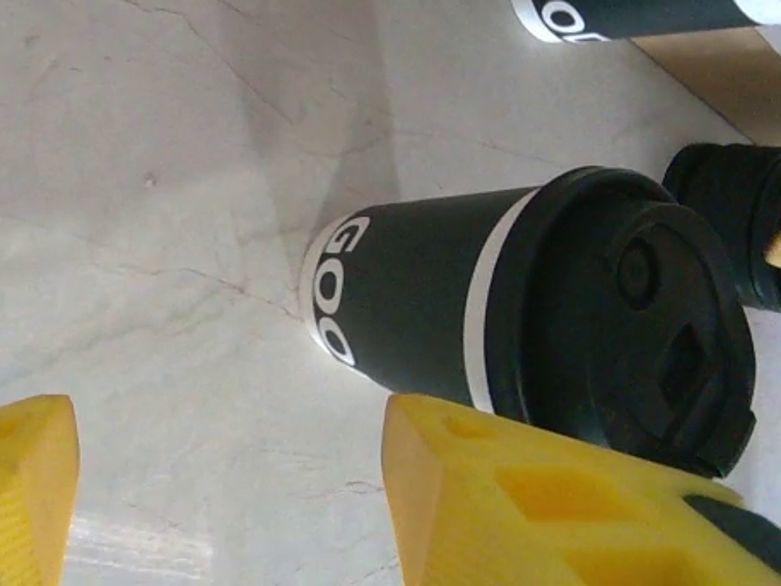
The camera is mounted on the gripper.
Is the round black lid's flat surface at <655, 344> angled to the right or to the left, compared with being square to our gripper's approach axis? To the right.
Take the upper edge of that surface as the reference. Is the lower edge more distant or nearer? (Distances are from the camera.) More distant.
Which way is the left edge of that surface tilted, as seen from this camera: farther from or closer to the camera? Closer to the camera.
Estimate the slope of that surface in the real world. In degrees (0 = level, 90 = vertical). 3°.
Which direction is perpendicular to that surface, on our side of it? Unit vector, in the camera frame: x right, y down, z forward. [0.65, 0.08, -0.76]
